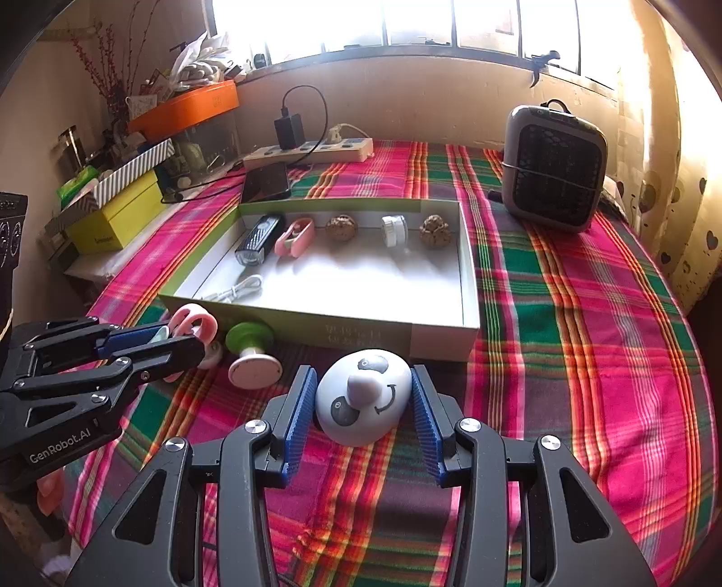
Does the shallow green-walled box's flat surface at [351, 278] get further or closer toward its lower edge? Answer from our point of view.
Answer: Closer.
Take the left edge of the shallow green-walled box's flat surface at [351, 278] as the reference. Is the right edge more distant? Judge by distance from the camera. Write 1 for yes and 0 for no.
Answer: 0
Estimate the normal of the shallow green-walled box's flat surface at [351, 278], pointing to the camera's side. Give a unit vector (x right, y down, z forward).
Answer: x=-0.10, y=-0.69, z=-0.72
